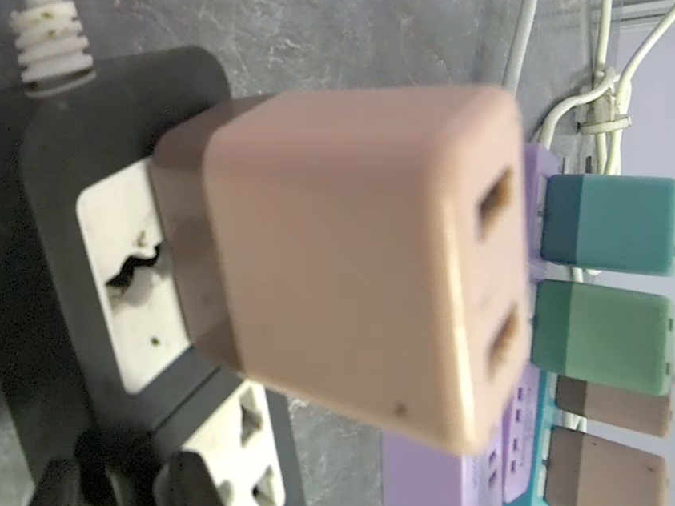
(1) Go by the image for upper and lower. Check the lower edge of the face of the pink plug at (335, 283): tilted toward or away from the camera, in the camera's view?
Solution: Away.
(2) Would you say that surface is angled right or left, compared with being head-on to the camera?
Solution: Left.
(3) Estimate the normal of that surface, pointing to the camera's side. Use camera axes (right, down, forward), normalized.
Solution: x=-0.43, y=0.46, z=-0.78
